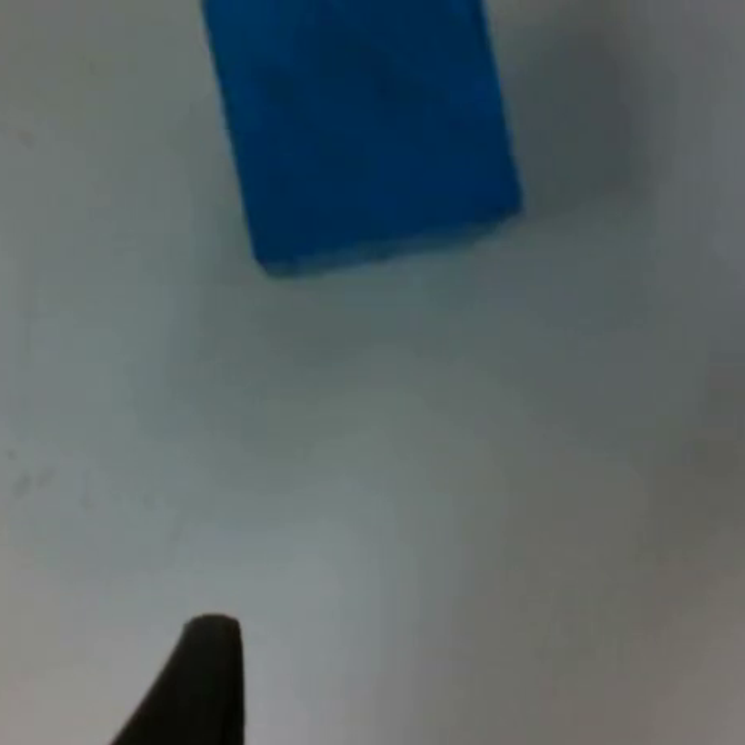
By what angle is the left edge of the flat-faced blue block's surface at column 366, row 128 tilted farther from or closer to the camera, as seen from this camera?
Closer by 2°.

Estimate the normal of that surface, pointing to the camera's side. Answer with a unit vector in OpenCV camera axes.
(0.04, 0.01, -1.00)

